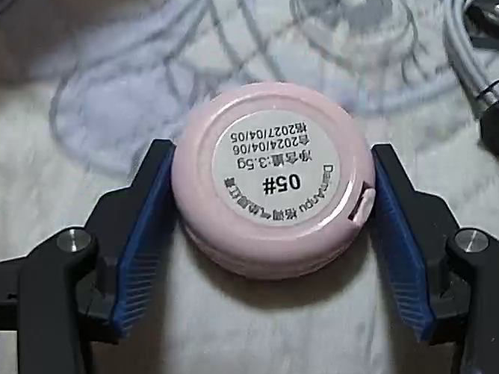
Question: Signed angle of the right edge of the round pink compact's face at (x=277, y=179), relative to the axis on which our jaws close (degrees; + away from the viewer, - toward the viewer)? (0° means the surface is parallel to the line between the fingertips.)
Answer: 4

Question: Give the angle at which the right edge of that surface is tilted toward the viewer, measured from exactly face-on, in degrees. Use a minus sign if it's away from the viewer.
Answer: -6

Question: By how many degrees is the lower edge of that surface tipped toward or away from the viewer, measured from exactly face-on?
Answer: 17° toward

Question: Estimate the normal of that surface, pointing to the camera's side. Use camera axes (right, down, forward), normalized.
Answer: x=0.04, y=-0.28, z=-0.96

